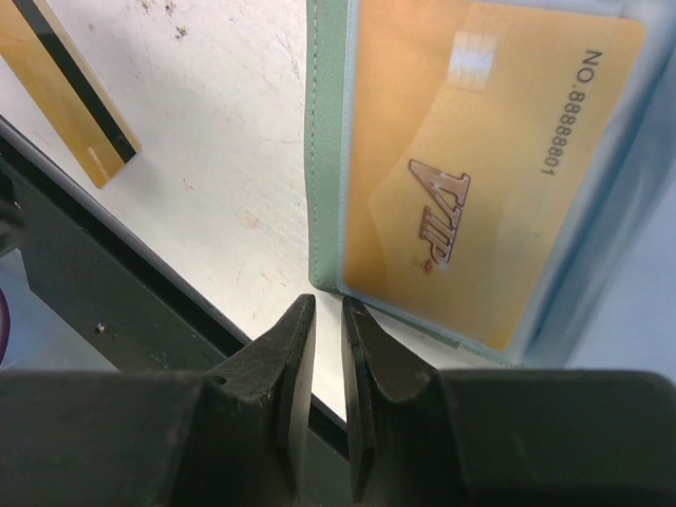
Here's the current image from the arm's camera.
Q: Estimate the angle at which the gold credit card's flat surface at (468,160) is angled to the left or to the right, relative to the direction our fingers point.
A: 31 degrees to the left
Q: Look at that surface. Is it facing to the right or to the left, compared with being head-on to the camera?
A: to the left
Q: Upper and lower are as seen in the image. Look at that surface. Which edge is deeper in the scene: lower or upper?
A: the lower edge
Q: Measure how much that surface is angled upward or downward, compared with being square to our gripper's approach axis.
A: 13 degrees upward
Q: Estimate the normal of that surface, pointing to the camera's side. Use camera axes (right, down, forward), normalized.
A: [-0.50, 0.51, -0.70]
